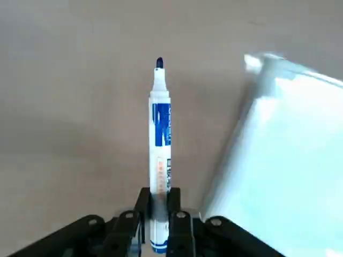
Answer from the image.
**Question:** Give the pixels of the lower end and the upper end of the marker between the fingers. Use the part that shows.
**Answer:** (x=160, y=253) and (x=158, y=57)

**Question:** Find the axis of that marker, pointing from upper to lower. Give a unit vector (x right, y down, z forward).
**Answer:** x=0.00, y=1.00, z=0.10

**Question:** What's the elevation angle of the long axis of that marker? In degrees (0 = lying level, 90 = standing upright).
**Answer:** 13 degrees.

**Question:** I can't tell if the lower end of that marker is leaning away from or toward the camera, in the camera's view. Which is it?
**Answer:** Away.

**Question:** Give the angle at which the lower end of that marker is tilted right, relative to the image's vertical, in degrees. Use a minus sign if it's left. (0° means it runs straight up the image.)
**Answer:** 0

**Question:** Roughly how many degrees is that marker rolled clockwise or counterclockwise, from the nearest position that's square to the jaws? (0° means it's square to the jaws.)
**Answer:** 0 degrees.

